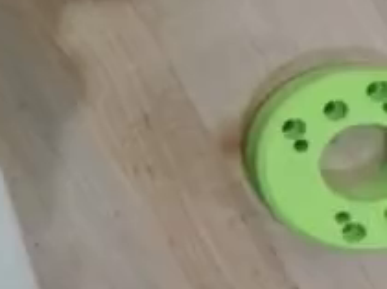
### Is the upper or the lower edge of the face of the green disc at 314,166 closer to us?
upper

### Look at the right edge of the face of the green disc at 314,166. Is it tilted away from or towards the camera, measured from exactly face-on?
away

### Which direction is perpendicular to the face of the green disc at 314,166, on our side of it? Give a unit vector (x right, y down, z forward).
(0.27, 0.24, -0.93)

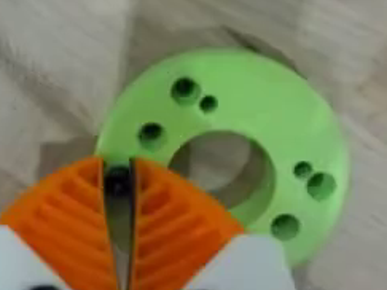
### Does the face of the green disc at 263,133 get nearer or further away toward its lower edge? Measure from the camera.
further away

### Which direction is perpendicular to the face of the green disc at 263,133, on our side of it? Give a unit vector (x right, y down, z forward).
(0.10, 0.28, -0.96)

